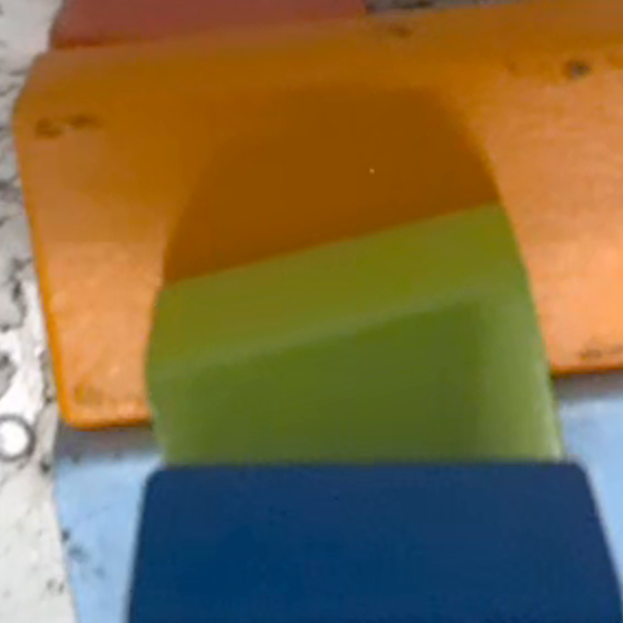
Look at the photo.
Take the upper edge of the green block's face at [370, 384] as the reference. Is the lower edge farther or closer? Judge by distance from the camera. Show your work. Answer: Normal (right, down, forward): (-0.02, 0.33, -0.94)
Result: Farther.
